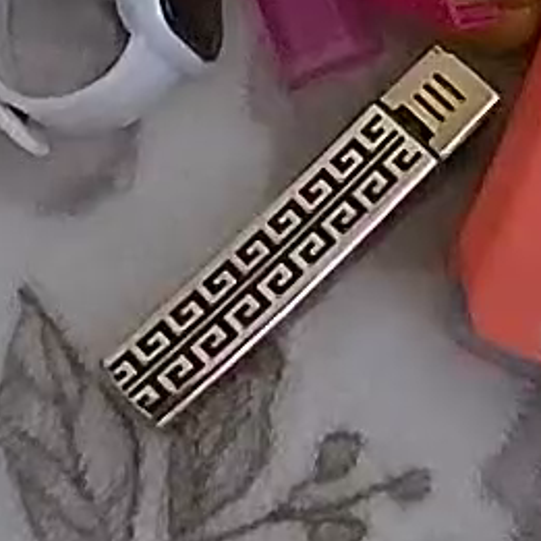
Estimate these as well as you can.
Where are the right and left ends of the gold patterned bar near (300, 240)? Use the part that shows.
(470, 66) and (122, 405)
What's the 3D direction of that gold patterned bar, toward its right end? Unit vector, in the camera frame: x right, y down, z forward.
x=0.72, y=-0.69, z=0.09
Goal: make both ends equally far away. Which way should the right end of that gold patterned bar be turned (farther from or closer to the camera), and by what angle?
Turn it 8 deg closer to the camera
